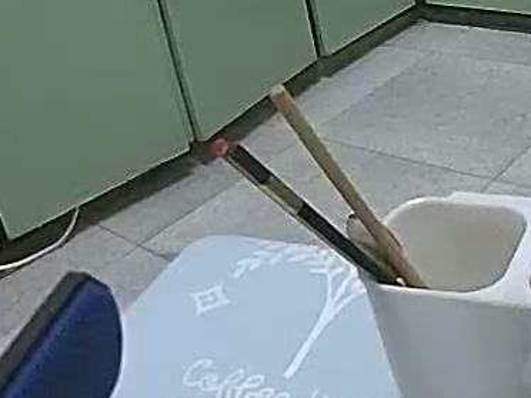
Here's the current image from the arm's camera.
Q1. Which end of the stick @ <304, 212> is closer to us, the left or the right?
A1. the left end

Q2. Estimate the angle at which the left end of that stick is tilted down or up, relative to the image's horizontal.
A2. up by 39 degrees

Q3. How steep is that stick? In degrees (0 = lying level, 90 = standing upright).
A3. 59 degrees

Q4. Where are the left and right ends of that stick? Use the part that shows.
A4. <216, 138> and <393, 284>

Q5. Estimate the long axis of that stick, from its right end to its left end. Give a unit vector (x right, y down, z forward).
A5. (-0.66, -0.54, -0.53)

